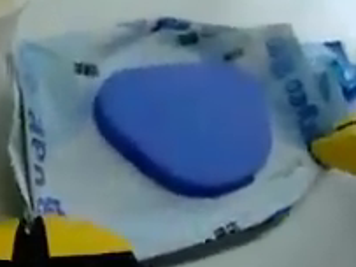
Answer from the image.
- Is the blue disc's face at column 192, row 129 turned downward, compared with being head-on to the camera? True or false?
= False
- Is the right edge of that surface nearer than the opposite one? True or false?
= False
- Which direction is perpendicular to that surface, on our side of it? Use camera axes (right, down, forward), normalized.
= x=0.48, y=-0.56, z=-0.68
